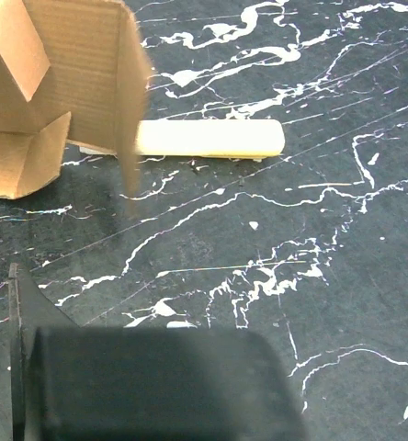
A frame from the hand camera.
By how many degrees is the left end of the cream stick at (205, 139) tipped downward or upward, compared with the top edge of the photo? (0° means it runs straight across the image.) Upward by 1°.
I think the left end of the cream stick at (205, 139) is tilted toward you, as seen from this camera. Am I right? Yes.
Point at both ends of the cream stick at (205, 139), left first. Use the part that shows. (136, 138) and (285, 140)
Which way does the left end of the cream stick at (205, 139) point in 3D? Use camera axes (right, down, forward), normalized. [-0.97, -0.05, -0.22]
